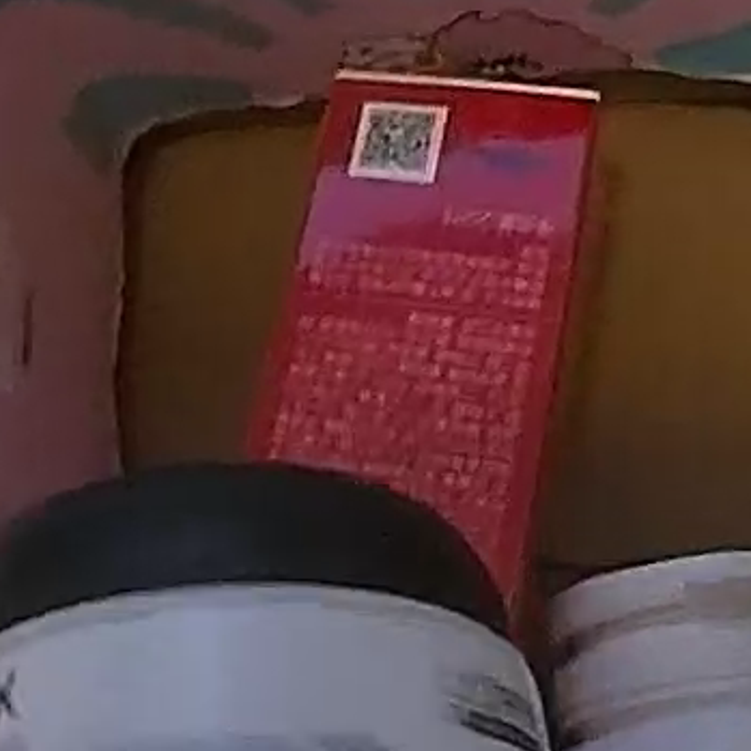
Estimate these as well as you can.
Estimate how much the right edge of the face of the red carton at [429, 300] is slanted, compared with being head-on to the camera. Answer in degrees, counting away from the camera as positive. -9
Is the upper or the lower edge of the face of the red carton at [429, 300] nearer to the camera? lower
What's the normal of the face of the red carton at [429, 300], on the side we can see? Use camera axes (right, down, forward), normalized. x=-0.17, y=-0.34, z=-0.92
